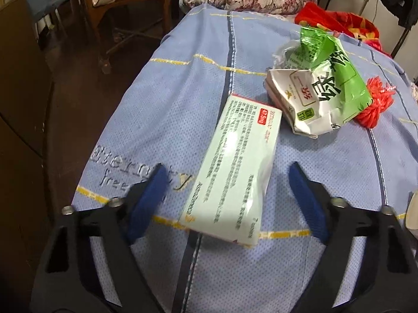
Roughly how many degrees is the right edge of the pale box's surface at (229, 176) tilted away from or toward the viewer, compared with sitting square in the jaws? 0 deg
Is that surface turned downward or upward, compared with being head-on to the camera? upward
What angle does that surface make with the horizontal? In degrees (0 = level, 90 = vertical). 5 deg
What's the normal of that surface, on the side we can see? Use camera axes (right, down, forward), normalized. (-0.07, -0.45, -0.89)
